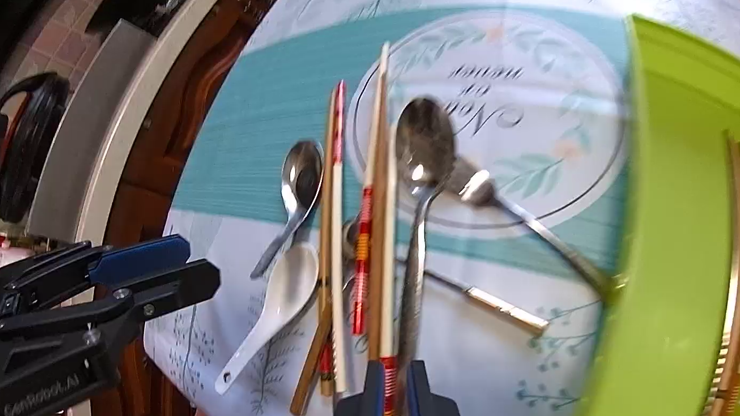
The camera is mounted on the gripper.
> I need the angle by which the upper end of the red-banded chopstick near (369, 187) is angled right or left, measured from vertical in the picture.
right by 6 deg
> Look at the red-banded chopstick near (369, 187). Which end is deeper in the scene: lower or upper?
the upper end
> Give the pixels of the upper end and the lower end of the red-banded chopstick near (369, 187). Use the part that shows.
(386, 42) and (356, 334)
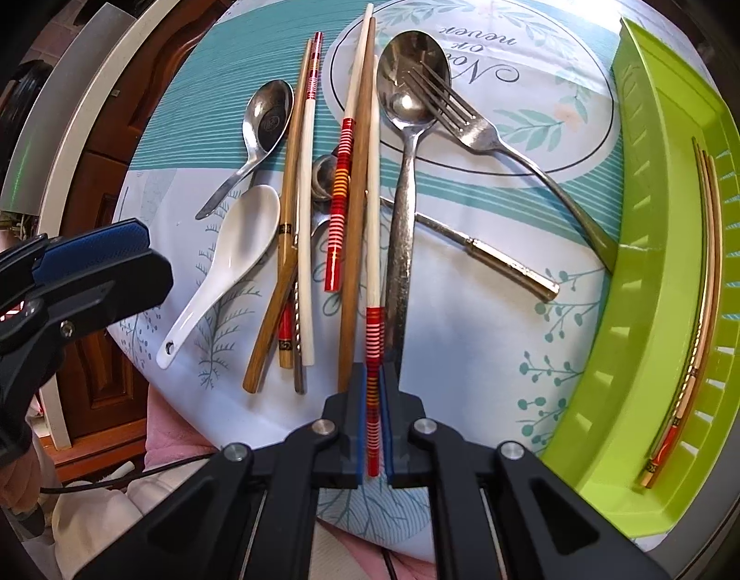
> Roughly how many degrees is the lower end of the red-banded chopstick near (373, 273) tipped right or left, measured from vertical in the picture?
0 deg
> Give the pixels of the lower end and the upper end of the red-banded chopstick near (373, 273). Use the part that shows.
(372, 477) and (374, 70)
